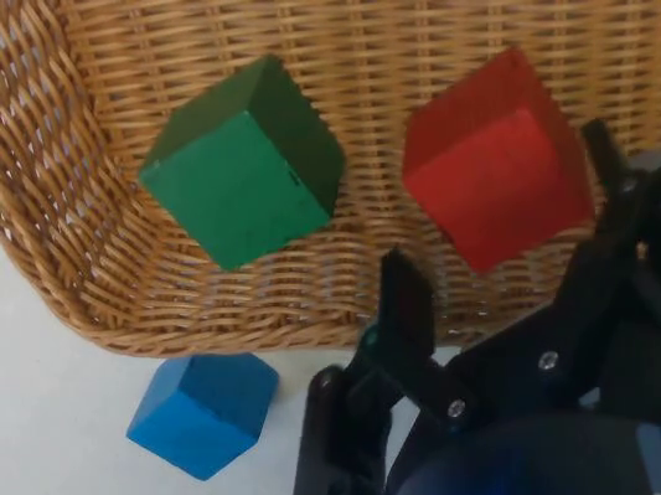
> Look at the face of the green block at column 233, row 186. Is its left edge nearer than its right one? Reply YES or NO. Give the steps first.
Normal (right, down, forward): (-0.13, 0.56, -0.82)
Result: NO
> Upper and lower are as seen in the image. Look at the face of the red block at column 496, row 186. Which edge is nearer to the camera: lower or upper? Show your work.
Normal (right, down, forward): (-0.18, 0.58, -0.79)
Result: Upper
